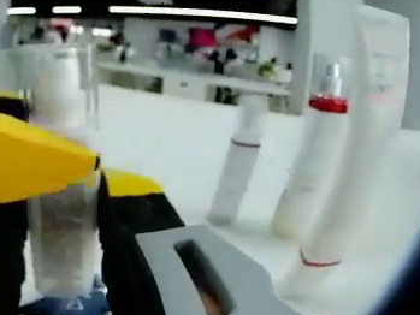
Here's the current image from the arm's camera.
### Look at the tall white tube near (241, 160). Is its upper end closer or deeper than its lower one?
Closer.

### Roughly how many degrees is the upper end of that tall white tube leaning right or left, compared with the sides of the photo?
Right by 16°.

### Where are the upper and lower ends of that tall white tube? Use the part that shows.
(255, 94) and (217, 225)

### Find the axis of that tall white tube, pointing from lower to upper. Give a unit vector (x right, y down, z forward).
[0.22, -0.93, -0.29]

